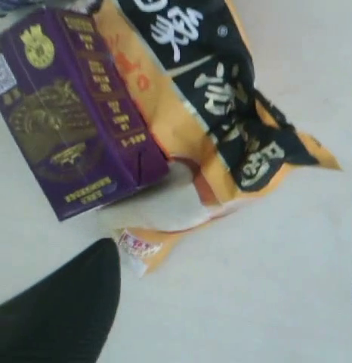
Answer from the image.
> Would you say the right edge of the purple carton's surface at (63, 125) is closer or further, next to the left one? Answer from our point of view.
closer
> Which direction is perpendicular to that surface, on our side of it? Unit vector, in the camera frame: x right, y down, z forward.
(-0.43, 0.15, -0.89)
